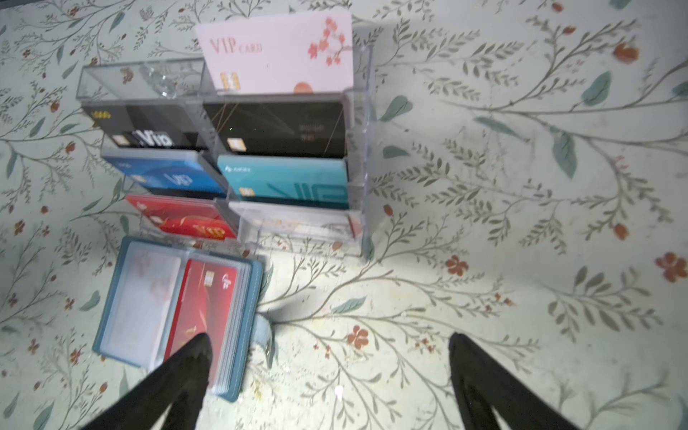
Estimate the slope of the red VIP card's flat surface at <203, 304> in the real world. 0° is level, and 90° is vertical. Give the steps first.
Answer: Normal (right, down, forward): [-0.22, -0.20, -0.96]
Up: [-0.16, -0.19, -0.97]
Result: 3 degrees
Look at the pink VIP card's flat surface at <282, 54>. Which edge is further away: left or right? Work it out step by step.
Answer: Normal (right, down, forward): [-0.19, 0.62, -0.76]
Result: left
